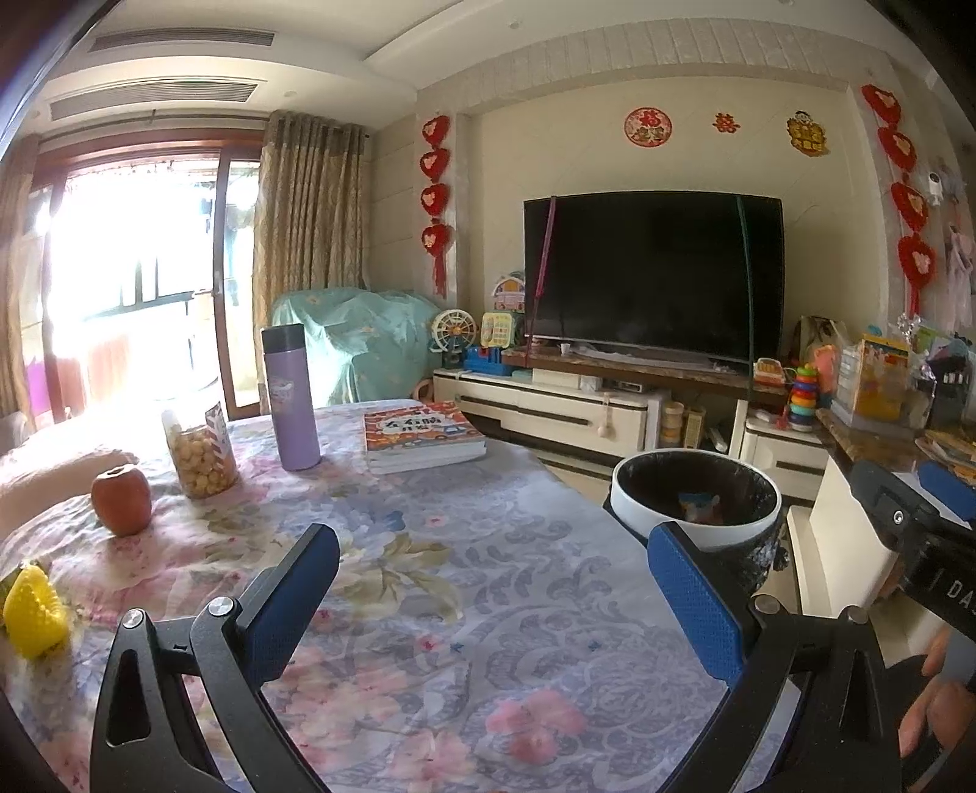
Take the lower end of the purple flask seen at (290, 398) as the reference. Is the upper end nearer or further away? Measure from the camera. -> nearer
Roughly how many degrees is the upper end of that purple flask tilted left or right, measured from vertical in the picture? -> 9° left
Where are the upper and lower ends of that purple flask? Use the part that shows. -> (281, 324) and (303, 470)
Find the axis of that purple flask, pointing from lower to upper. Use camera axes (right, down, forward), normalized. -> x=-0.03, y=-0.97, z=-0.24
